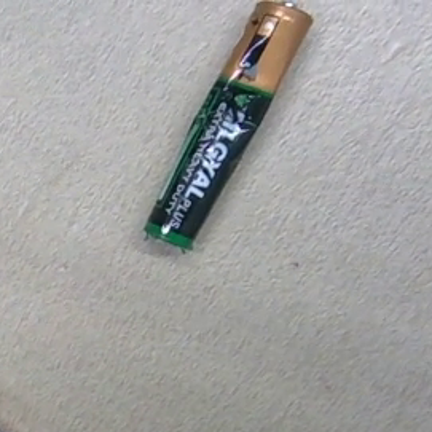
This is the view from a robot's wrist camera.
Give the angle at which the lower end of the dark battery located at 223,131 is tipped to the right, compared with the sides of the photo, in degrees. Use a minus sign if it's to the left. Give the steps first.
Ends: lower 165,242; upper 290,2
Result: -28
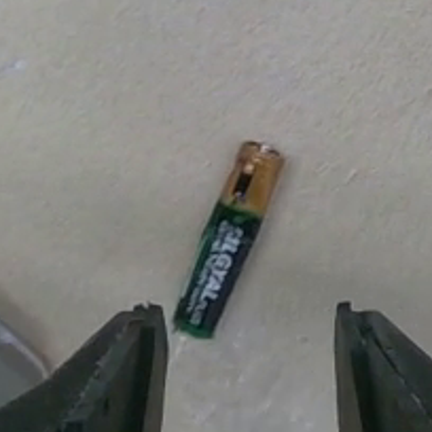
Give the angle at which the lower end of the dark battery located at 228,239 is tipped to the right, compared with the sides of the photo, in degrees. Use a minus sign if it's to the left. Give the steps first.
Ends: lower 189,333; upper 267,146
Result: -23
